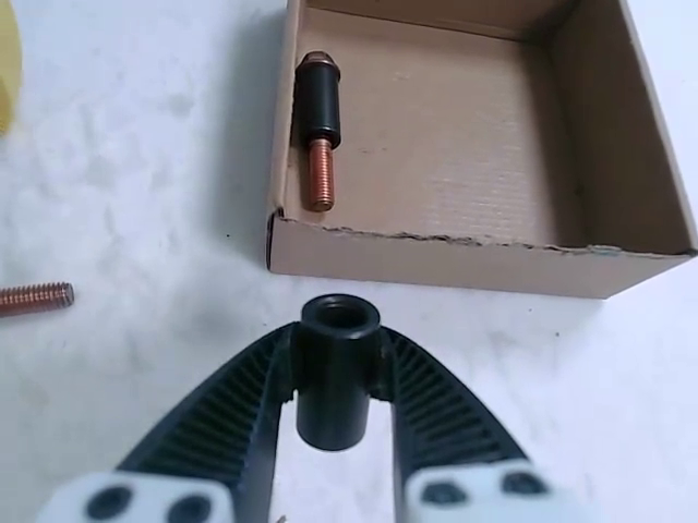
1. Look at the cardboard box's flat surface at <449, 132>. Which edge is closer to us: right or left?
Left.
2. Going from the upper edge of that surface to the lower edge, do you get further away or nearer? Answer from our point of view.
Nearer.
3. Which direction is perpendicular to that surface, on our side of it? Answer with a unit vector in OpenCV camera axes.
x=0.15, y=-0.38, z=-0.91
